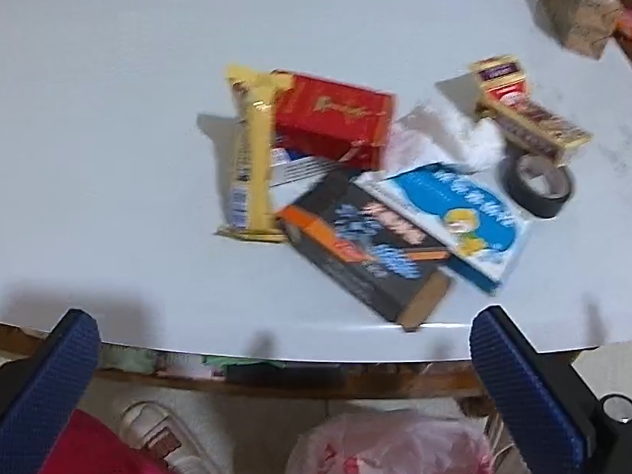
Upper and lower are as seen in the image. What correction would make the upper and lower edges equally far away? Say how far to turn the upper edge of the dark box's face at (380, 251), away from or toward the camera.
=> turn it 32 degrees toward the camera
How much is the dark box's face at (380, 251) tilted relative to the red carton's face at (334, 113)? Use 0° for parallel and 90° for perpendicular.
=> 1 degree
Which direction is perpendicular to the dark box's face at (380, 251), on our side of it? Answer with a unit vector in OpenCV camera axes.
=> (0.10, -0.54, -0.84)
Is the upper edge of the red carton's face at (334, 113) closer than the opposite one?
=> no
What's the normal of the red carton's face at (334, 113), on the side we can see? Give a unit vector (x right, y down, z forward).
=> (0.08, -0.53, -0.84)
